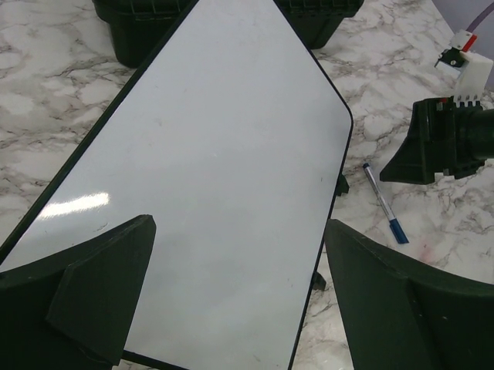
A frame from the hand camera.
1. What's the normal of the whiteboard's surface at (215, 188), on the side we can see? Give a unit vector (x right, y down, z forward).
[0.68, -0.11, -0.72]
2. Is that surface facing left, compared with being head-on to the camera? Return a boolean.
false
